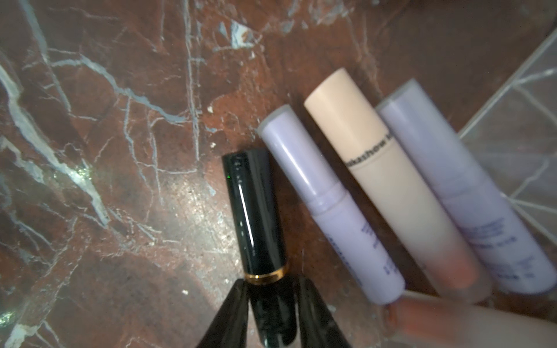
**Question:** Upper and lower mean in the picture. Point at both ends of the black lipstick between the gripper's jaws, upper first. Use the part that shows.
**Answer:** (x=240, y=151) and (x=282, y=346)

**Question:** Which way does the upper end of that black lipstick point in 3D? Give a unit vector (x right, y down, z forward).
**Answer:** x=-0.21, y=-0.98, z=-0.05

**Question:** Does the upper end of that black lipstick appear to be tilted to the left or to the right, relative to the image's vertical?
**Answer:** To the left

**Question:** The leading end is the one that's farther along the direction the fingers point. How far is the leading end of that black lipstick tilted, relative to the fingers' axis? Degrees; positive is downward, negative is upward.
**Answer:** -66

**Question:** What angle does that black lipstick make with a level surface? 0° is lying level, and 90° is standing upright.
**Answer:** 3 deg

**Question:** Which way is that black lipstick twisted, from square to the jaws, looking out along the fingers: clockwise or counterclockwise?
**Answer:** Counterclockwise

